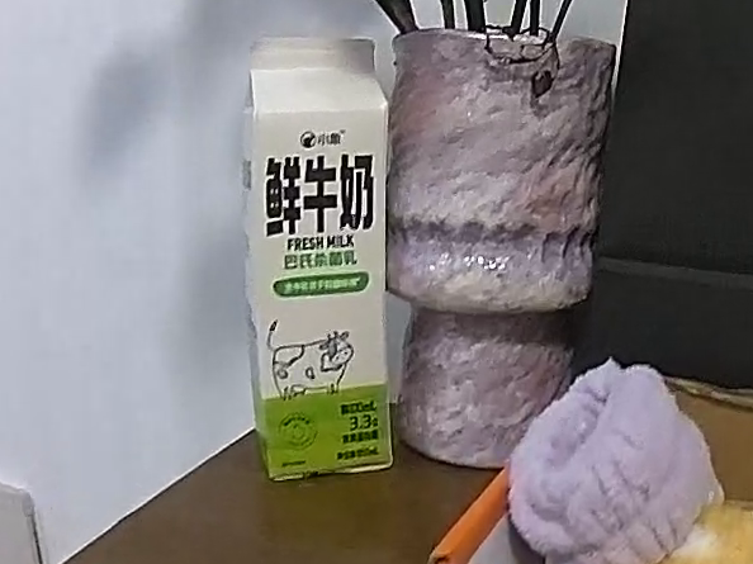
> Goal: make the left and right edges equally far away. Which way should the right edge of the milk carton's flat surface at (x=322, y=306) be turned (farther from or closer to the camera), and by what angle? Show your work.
Normal (right, down, forward): x=0.20, y=0.19, z=-0.96
Result: turn it closer to the camera by 9 degrees
